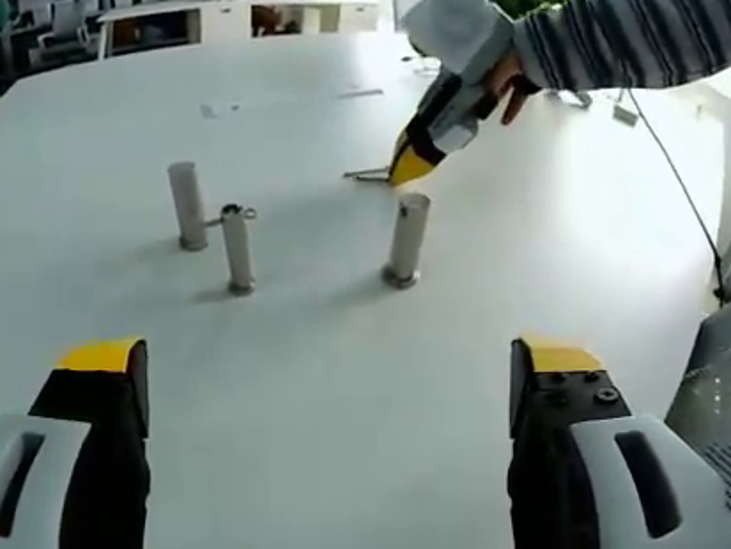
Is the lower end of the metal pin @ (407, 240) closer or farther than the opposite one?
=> Farther
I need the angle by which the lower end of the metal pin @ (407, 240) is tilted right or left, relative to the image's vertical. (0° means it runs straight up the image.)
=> 11 degrees left
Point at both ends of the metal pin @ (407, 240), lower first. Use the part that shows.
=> (397, 288) and (415, 193)
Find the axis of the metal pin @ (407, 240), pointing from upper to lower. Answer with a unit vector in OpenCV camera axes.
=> x=-0.09, y=0.72, z=0.69
